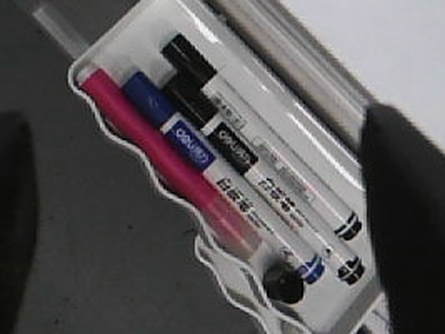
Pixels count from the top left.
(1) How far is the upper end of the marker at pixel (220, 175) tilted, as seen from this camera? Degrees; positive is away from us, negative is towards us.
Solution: -7
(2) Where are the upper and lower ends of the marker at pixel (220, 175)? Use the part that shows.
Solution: (128, 80) and (318, 278)
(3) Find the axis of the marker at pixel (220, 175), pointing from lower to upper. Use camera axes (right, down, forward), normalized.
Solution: x=-0.71, y=-0.70, z=-0.12
